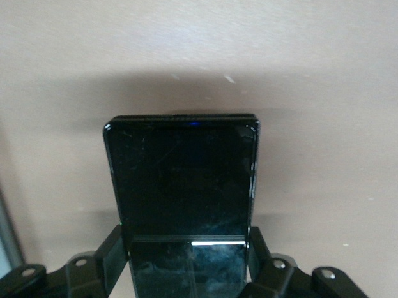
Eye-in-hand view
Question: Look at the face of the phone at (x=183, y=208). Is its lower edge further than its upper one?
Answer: yes

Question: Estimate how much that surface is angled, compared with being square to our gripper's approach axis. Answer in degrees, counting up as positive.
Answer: -14

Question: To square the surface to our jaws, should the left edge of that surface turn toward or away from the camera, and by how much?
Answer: 0°

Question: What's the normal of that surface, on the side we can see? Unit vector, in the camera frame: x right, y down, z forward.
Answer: [-0.02, 0.36, -0.93]

